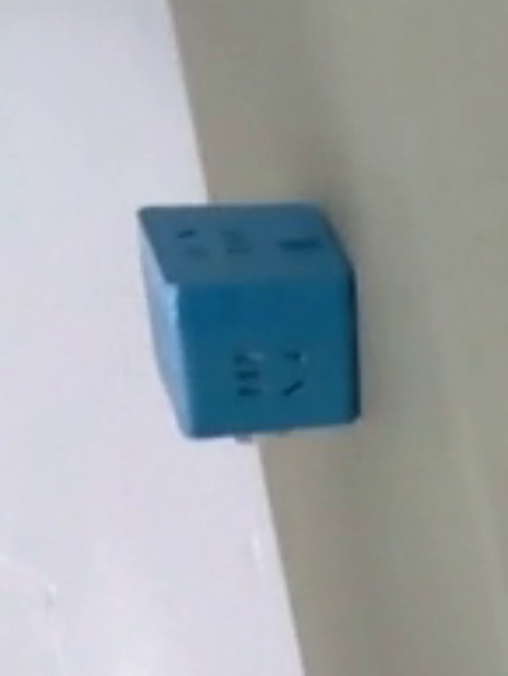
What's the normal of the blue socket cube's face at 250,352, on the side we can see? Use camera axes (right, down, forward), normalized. [0.15, 0.44, -0.88]
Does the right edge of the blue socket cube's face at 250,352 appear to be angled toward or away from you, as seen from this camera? away from me
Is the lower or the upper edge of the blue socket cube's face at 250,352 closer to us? the upper edge
